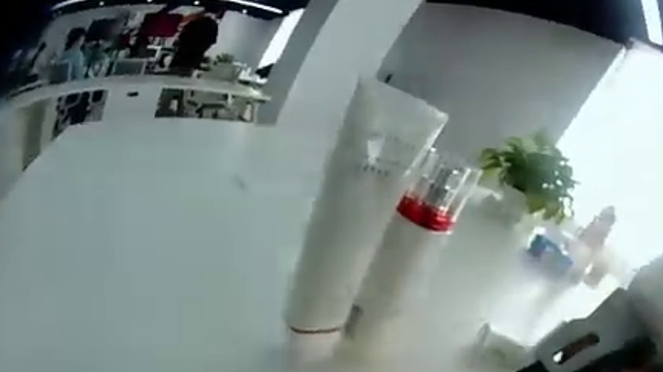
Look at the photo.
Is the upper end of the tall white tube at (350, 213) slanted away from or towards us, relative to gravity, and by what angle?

2° away

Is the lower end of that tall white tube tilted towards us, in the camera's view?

No

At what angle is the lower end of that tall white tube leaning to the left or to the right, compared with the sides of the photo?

20° left

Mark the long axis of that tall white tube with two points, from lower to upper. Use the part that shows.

(311, 340) and (402, 91)

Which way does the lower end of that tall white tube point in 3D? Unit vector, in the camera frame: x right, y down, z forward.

(-0.29, 0.93, 0.24)

